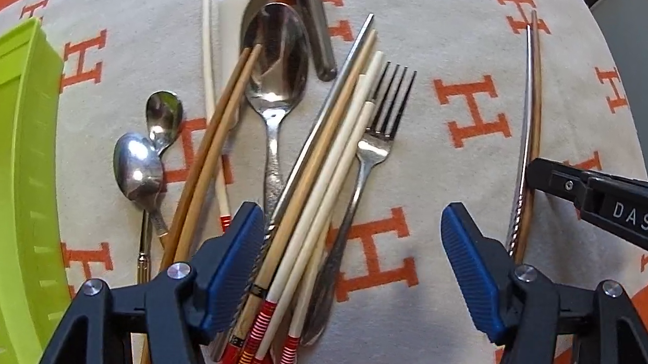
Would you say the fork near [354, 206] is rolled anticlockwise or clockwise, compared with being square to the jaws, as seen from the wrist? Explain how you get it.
Ends: upper [402, 65]; lower [302, 344]
Axis, lower to upper (right, down, forward): [0.35, -0.93, 0.14]
Fingers: [0.06, -0.42, 0.90]
Result: Clockwise
